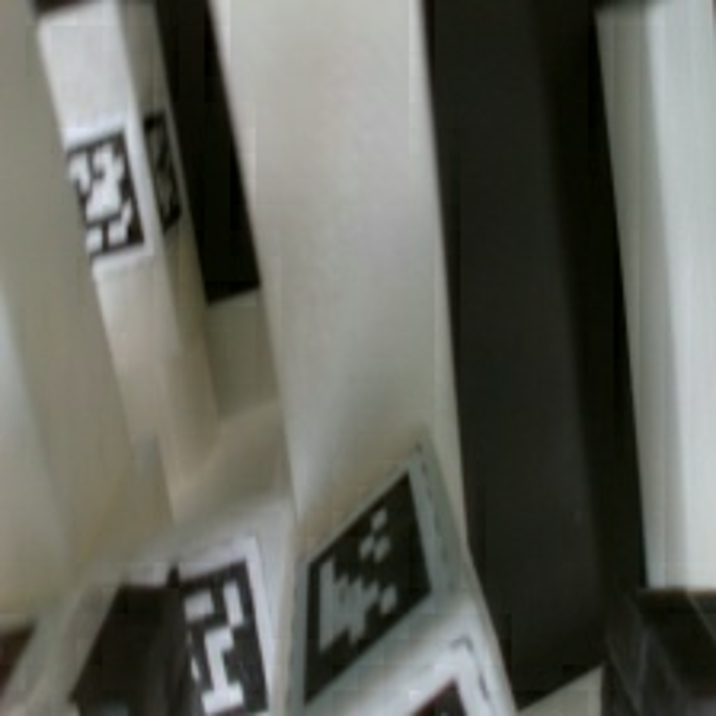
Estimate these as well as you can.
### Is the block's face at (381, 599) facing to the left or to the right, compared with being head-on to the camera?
Left.

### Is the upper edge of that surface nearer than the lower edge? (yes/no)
No.

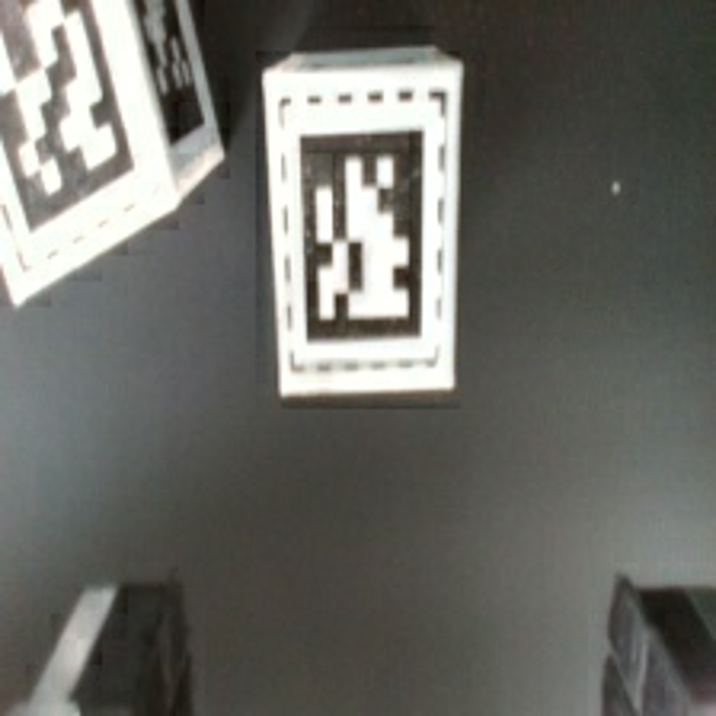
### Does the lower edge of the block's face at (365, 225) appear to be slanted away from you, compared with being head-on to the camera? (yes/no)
Yes.

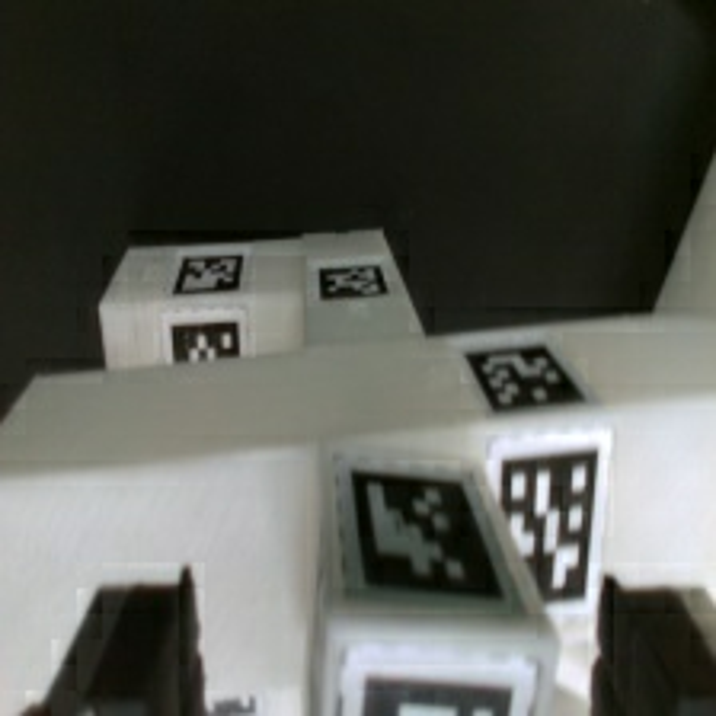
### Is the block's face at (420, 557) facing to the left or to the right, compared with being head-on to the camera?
Right.

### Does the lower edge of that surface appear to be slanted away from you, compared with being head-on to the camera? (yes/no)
No.

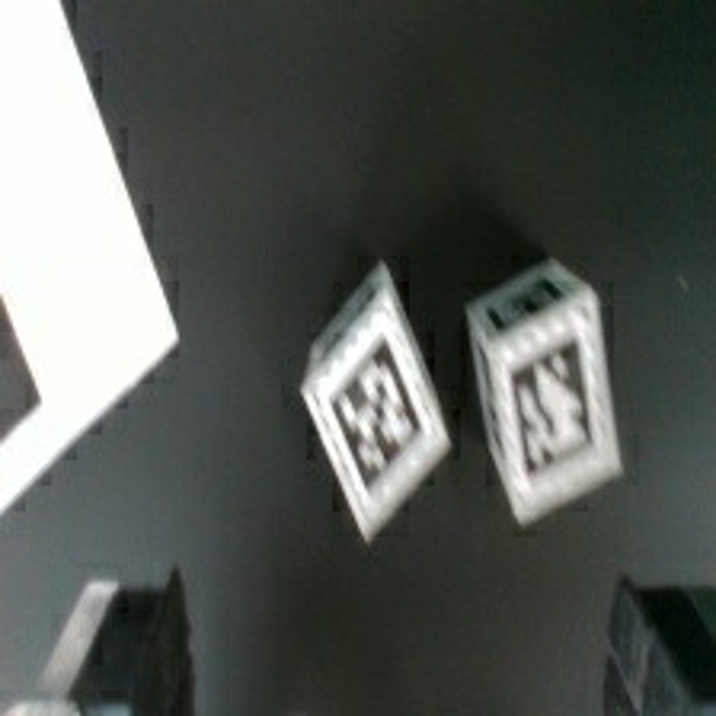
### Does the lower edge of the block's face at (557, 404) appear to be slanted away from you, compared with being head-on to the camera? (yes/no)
Yes.

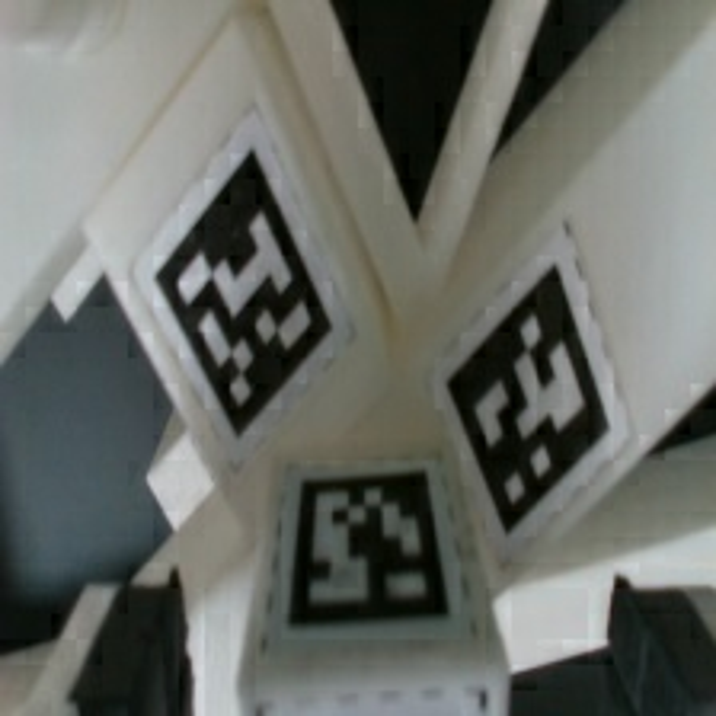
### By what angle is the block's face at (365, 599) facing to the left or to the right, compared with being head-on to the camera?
5° left.

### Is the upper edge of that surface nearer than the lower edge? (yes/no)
No.

